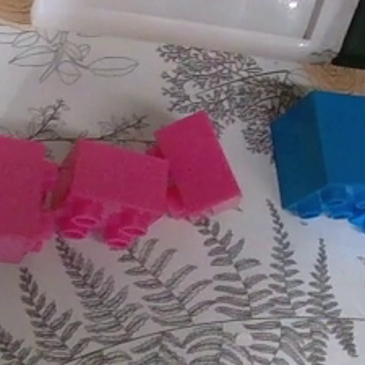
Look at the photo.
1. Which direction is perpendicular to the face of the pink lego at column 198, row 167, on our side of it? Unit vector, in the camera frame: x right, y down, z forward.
[-0.03, -0.20, -0.98]
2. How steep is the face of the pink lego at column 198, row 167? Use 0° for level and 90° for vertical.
27°.
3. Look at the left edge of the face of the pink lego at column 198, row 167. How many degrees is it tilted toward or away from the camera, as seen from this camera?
0°.
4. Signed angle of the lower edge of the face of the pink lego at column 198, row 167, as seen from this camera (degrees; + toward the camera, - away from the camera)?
13
